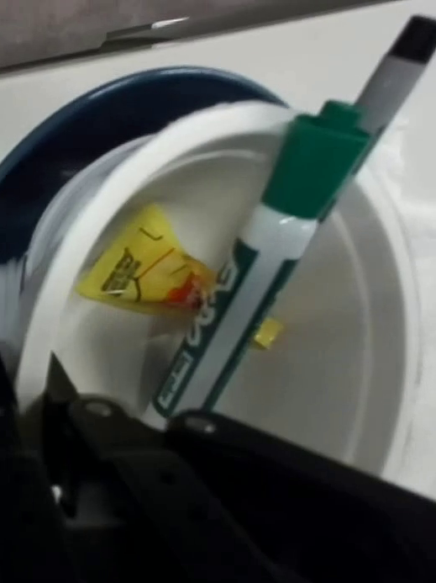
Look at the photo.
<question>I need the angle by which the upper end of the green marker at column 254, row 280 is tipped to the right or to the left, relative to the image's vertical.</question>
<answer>29° right.</answer>
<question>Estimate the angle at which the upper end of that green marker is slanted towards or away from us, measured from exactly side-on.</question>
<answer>25° towards.</answer>
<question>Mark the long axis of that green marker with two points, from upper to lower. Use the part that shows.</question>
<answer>column 350, row 105 and column 171, row 433</answer>
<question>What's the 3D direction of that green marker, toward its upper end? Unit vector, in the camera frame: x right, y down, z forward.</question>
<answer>x=0.37, y=-0.82, z=-0.43</answer>
